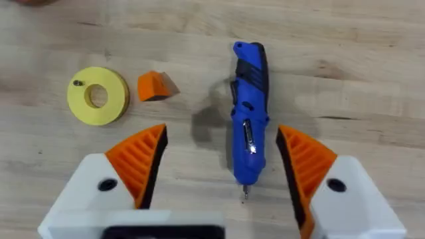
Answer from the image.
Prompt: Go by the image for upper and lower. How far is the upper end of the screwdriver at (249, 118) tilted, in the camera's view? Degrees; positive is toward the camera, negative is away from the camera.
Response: 3

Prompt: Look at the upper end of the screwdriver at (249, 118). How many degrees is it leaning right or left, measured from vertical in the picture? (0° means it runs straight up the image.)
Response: right by 4°

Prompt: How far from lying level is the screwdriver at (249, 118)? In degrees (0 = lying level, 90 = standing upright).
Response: 2°

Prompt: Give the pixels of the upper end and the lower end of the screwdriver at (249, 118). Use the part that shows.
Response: (254, 41) and (244, 195)

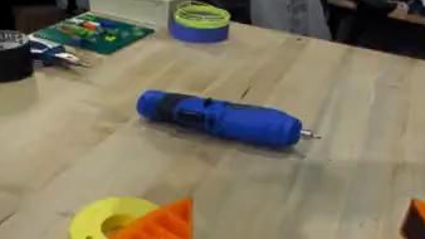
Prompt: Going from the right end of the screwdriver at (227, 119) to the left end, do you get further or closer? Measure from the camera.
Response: further

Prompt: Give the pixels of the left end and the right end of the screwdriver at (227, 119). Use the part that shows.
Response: (137, 101) and (318, 138)

